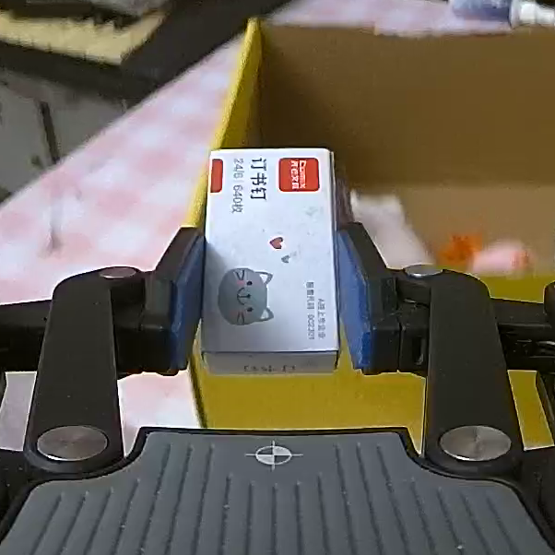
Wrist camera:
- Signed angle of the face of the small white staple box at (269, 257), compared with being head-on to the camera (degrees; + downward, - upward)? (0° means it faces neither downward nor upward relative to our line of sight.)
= -26
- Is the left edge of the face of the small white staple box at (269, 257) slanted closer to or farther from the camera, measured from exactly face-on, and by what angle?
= 5 degrees farther from the camera
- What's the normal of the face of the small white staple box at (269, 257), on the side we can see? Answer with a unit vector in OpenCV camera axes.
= [-0.06, -0.41, -0.91]
